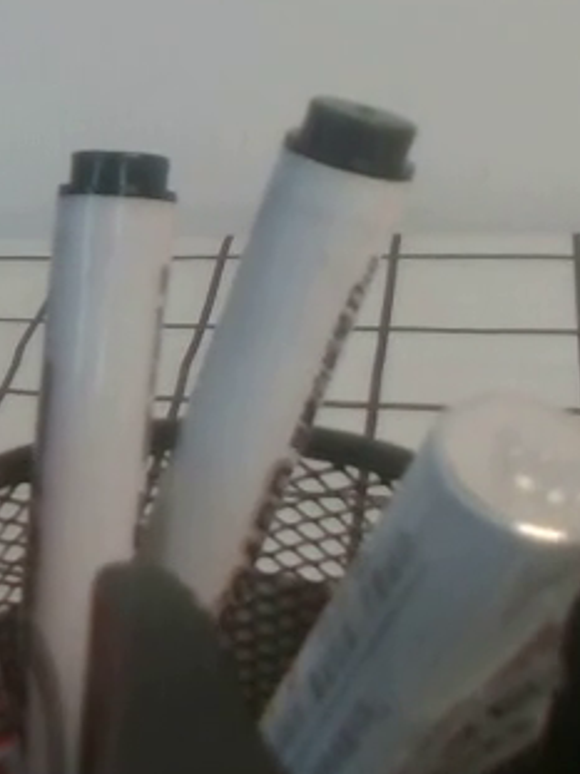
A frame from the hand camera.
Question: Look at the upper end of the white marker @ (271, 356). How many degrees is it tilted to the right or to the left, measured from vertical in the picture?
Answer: 21° to the right

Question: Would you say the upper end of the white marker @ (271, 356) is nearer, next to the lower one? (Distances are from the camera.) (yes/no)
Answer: Yes

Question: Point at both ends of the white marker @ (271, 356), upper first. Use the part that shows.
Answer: (367, 107) and (180, 594)

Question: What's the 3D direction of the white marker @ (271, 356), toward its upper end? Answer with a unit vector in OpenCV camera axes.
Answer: [0.34, -0.92, -0.18]

